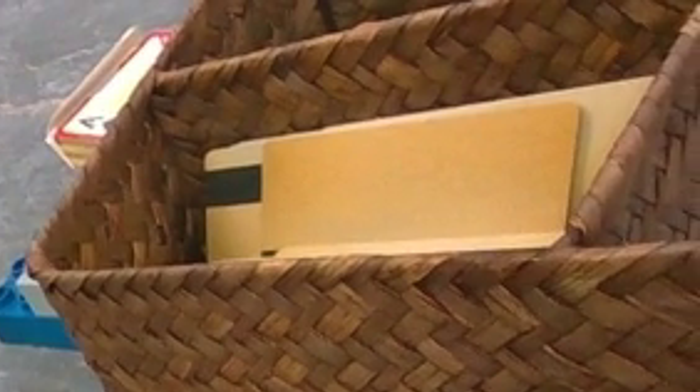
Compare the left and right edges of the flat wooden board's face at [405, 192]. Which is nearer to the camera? the right edge
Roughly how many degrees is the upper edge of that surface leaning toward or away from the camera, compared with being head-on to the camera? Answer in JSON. {"direction": "toward", "degrees": 6}
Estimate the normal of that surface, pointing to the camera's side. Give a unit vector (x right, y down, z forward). (-0.45, 0.09, -0.89)
